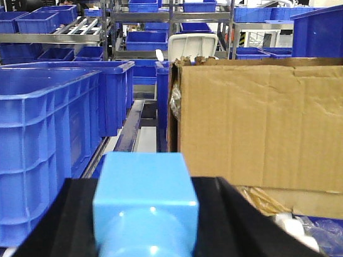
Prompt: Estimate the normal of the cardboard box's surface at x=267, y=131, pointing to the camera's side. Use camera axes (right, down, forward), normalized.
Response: (-0.07, 0.24, -0.97)

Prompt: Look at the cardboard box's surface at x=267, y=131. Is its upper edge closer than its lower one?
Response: yes

